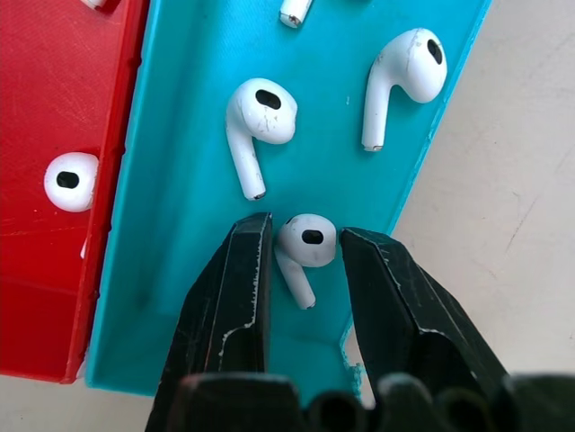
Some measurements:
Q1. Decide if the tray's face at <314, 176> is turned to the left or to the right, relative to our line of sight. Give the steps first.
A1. Normal (right, down, forward): x=0.10, y=0.30, z=-0.95
Result: To the right.

